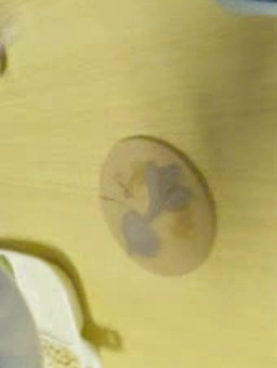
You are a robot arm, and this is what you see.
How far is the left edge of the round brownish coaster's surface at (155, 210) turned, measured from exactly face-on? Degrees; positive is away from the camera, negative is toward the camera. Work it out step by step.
Normal (right, down, forward): x=-0.70, y=0.28, z=-0.66
Result: 45
